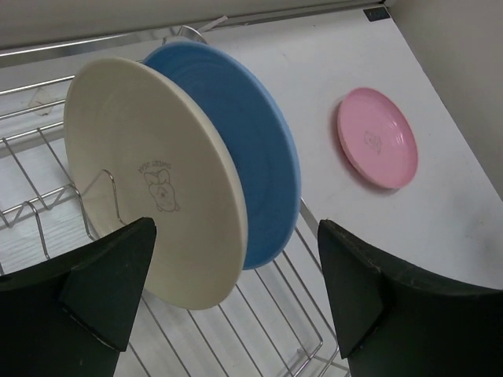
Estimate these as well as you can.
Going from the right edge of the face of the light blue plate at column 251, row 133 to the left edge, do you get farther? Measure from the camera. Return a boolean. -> true
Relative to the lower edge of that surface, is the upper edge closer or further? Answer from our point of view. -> closer
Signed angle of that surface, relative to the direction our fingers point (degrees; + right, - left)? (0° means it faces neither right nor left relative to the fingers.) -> -44
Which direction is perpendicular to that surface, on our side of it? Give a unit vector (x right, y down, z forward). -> x=-0.67, y=0.39, z=-0.64
